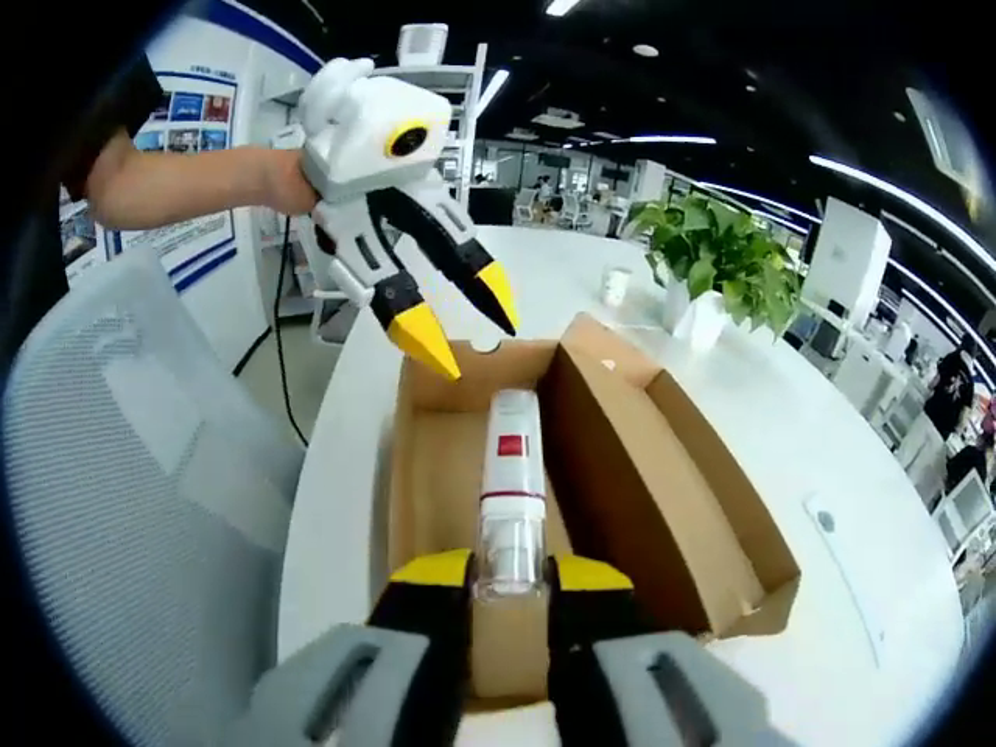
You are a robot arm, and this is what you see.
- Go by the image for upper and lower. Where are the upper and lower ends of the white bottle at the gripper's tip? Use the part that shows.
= (515,389) and (512,600)
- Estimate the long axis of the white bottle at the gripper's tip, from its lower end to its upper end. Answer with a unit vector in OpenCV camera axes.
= x=0.05, y=-0.58, z=0.81
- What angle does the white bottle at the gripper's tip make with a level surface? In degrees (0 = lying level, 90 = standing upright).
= 2°
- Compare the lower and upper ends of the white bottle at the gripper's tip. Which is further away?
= upper
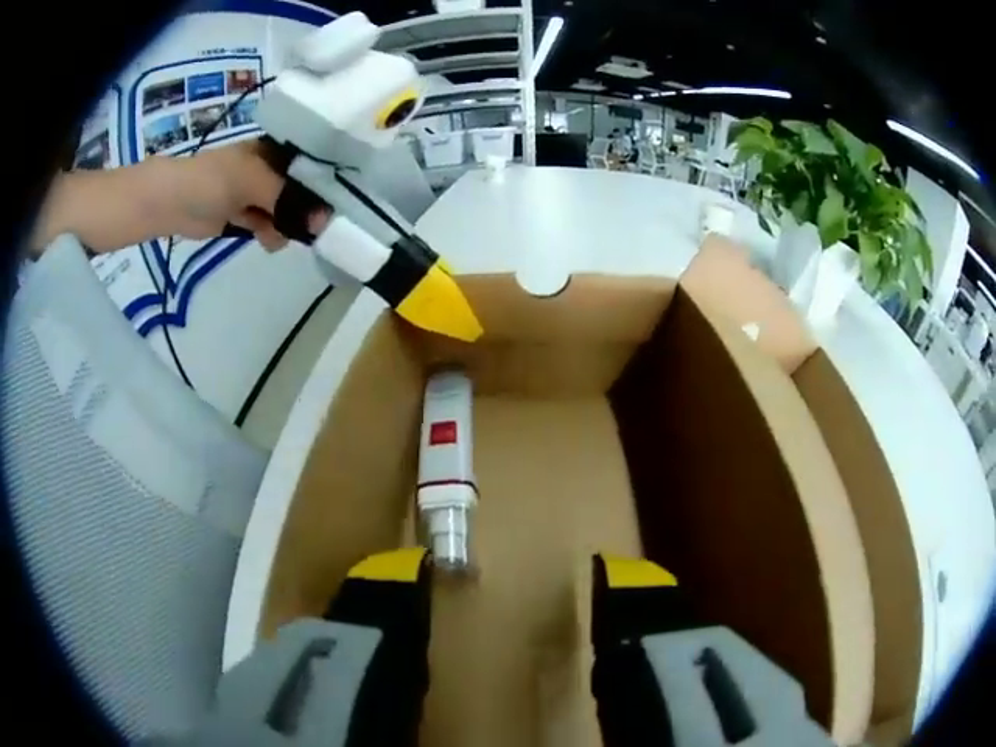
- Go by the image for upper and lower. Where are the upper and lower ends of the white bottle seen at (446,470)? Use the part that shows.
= (449,370) and (447,570)
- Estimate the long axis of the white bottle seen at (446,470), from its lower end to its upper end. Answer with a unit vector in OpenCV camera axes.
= x=-0.07, y=-0.70, z=0.71
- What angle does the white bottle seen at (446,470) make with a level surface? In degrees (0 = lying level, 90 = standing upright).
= 3°
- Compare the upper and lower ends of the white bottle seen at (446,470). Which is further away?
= upper
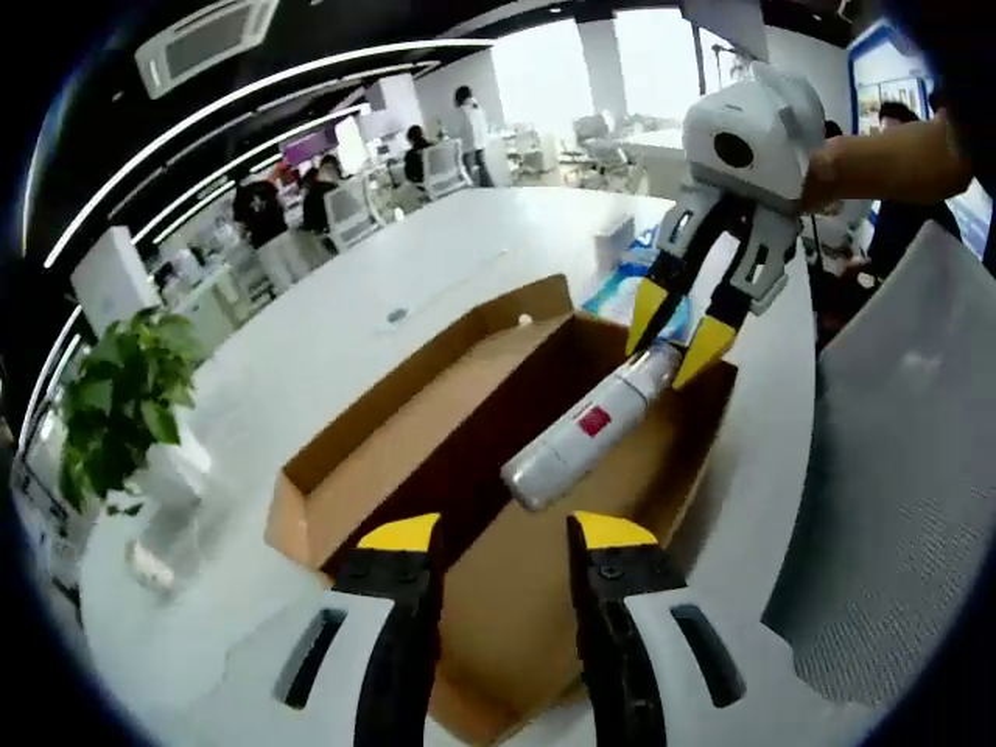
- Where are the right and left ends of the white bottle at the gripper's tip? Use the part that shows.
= (672,345) and (515,497)
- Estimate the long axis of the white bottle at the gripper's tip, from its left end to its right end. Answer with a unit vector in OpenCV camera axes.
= x=0.77, y=-0.58, z=0.27
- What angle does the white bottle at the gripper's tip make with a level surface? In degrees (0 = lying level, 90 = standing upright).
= 2°
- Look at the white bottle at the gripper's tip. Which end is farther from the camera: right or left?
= right
